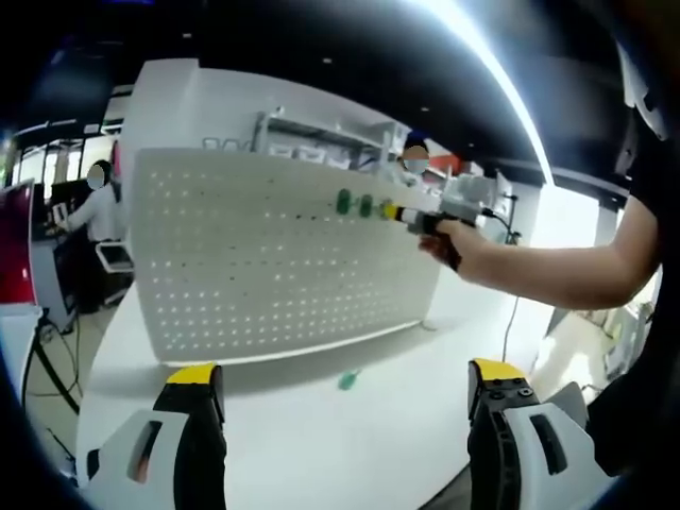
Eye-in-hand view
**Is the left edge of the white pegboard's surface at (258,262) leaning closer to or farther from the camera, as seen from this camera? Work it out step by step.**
Normal (right, down, forward): x=0.50, y=0.31, z=-0.81
Result: closer

